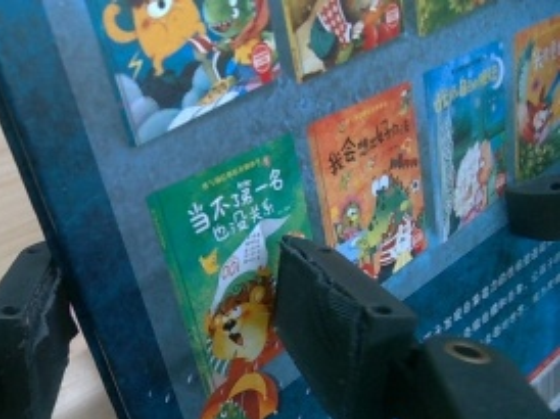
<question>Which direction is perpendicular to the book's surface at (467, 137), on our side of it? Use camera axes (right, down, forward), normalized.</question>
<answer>[0.64, 0.07, -0.77]</answer>
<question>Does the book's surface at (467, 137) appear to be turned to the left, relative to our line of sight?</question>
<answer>No.</answer>
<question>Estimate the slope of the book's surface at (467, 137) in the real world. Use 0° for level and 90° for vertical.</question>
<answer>47 deg.</answer>
